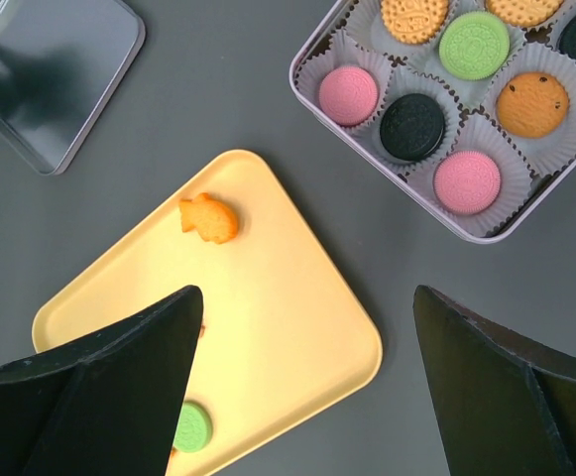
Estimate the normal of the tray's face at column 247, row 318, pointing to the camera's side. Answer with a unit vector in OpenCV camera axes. x=-0.34, y=0.01, z=-0.94
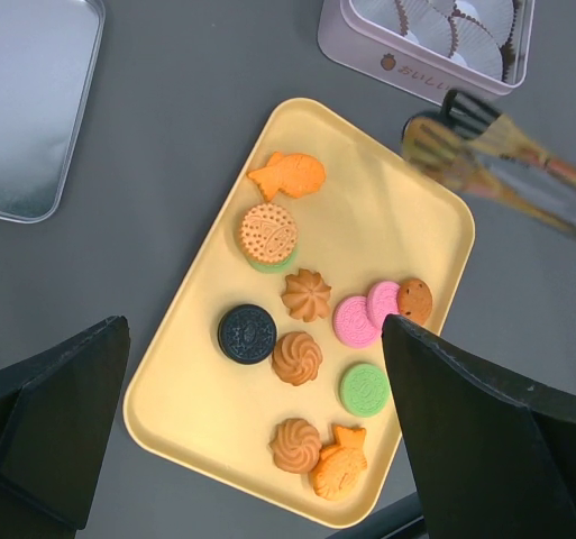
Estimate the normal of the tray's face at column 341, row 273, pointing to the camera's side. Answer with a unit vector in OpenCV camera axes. x=0.37, y=-0.10, z=-0.93
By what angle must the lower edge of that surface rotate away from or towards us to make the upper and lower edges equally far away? turn it away from us by 6 degrees
